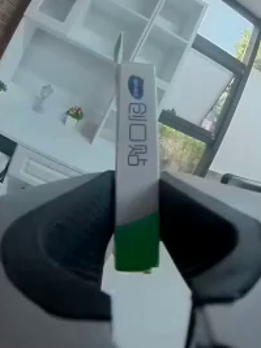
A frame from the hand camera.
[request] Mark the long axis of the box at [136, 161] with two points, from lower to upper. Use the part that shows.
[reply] [135, 272] and [136, 61]
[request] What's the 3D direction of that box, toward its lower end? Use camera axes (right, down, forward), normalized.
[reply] [-0.01, 1.00, 0.05]
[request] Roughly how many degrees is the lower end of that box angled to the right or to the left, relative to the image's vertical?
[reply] 0°
